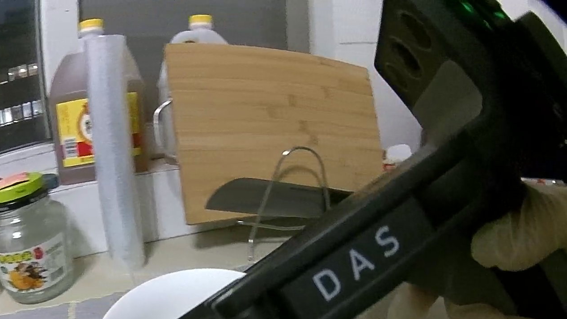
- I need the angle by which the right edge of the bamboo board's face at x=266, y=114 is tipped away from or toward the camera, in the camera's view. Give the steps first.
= Normal (right, down, forward): (0.52, -0.14, -0.84)
Result: 29 degrees away from the camera
